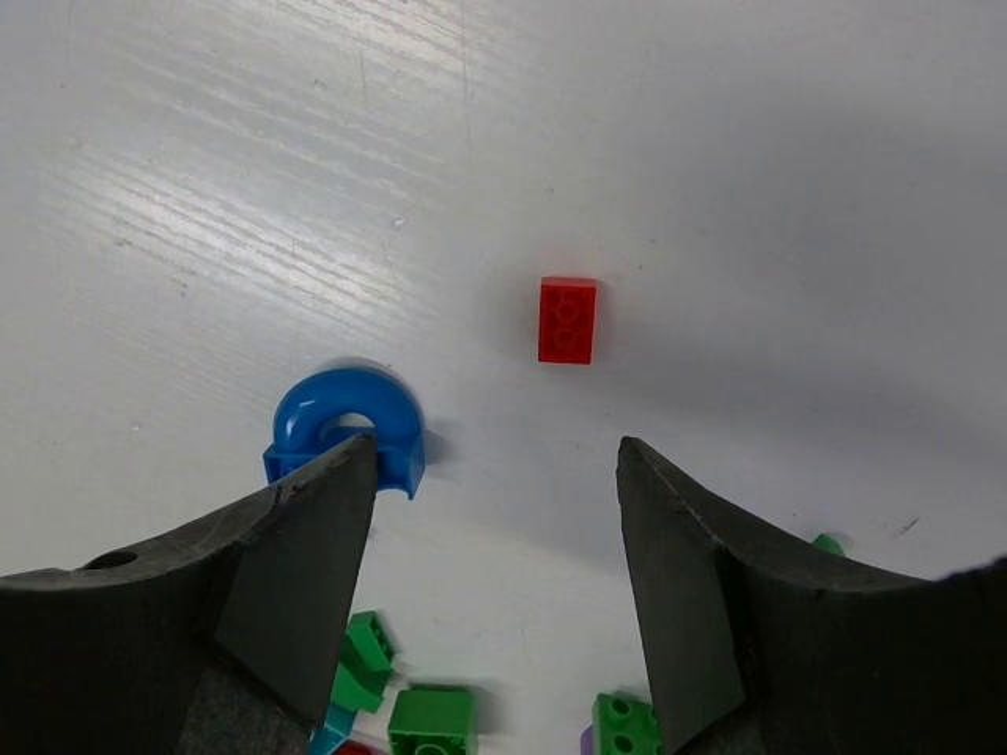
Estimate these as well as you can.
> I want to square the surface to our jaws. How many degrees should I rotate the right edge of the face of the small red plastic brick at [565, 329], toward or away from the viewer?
turn it 11 degrees away from the viewer
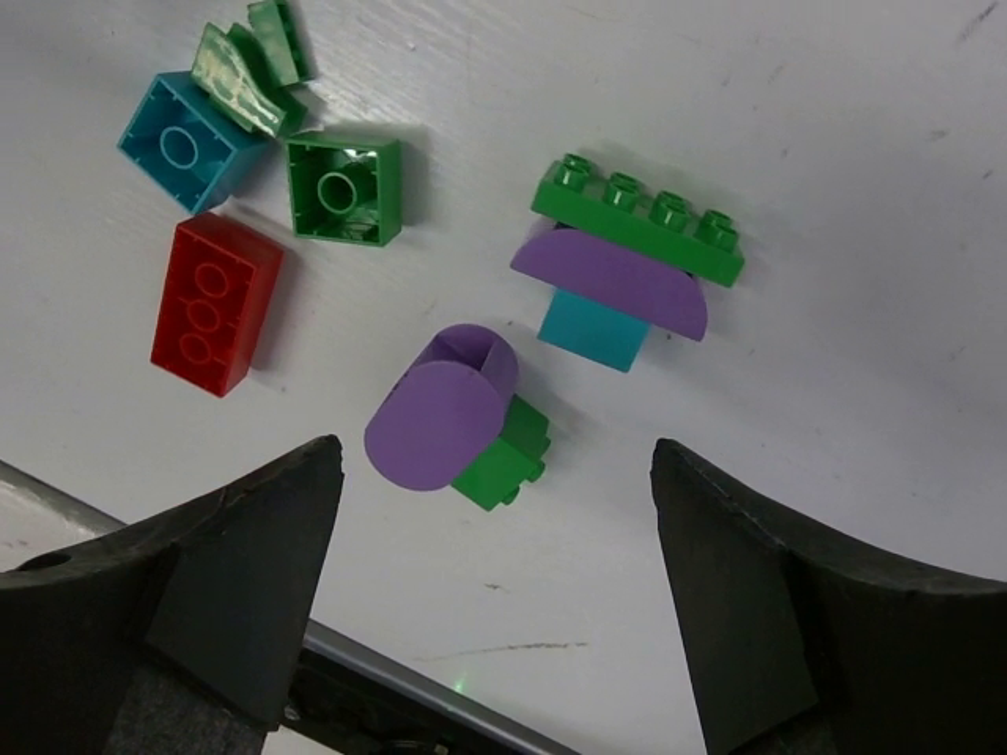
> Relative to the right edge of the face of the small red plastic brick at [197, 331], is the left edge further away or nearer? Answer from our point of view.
further away
